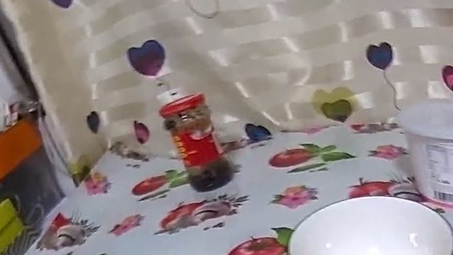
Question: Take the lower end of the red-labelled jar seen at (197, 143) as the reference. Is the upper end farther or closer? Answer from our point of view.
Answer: closer

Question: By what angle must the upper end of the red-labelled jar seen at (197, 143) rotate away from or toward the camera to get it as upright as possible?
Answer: 0 deg

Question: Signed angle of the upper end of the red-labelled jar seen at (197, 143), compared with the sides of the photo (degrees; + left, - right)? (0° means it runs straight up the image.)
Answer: 23

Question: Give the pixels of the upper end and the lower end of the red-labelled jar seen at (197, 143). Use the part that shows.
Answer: (177, 98) and (215, 188)

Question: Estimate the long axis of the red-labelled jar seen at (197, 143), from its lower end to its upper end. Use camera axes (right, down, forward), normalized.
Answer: x=-0.32, y=-0.91, z=-0.25

